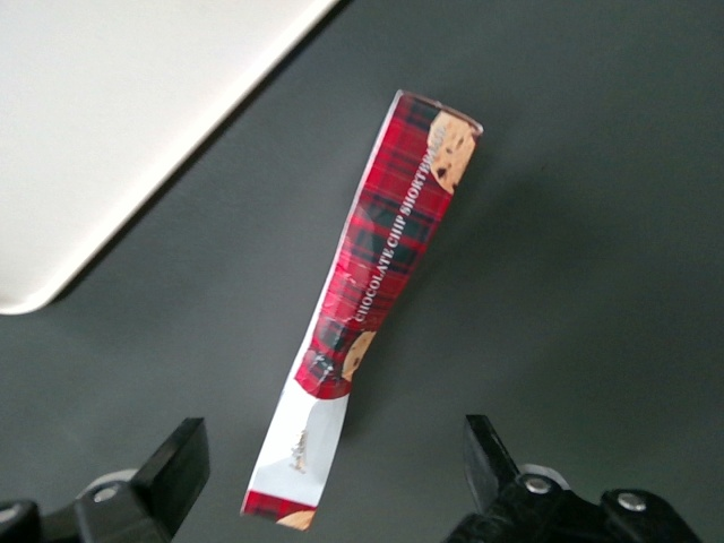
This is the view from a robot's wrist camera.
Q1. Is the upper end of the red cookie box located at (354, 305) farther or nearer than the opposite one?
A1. nearer

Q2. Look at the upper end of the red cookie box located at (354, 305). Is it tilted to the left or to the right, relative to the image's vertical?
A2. to the right

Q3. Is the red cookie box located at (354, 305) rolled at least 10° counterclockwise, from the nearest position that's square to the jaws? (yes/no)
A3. no

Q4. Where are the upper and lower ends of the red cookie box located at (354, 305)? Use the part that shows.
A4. (440, 103) and (263, 520)

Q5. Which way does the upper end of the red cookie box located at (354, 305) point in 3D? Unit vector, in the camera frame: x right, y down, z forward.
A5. x=0.37, y=-0.89, z=-0.25

